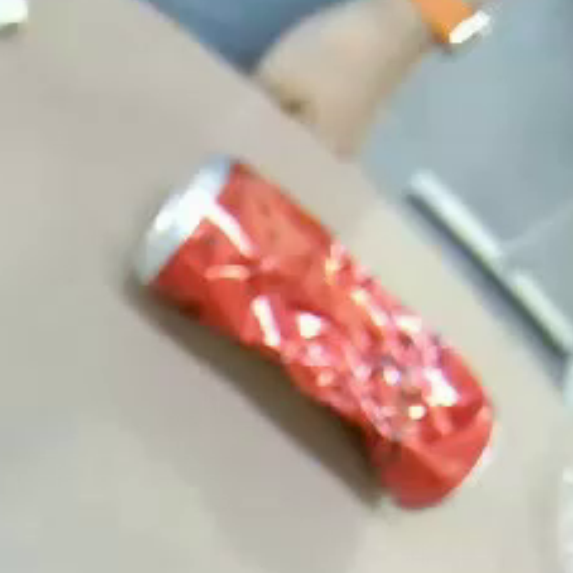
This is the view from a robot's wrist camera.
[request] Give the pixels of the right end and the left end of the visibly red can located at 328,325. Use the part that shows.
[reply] 471,471 and 172,193
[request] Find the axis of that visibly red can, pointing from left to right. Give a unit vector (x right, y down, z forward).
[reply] x=0.74, y=0.63, z=0.21
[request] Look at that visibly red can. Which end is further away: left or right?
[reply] right
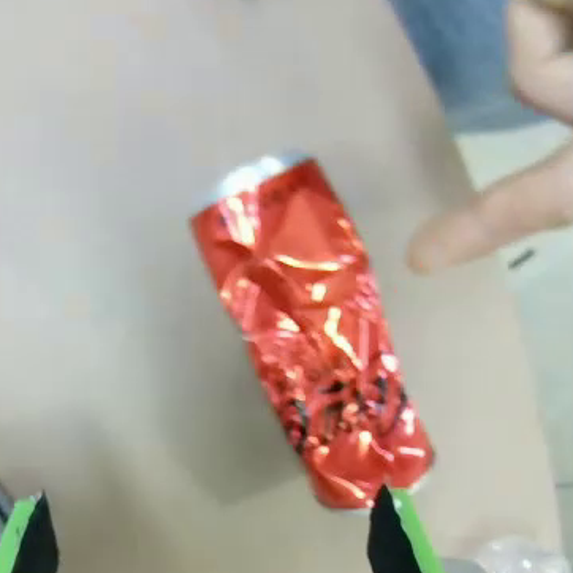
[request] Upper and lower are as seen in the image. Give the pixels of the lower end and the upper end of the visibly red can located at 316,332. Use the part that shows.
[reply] 378,503 and 245,165
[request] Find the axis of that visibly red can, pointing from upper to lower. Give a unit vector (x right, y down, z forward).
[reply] x=0.38, y=0.92, z=0.08
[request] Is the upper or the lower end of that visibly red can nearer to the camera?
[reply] upper
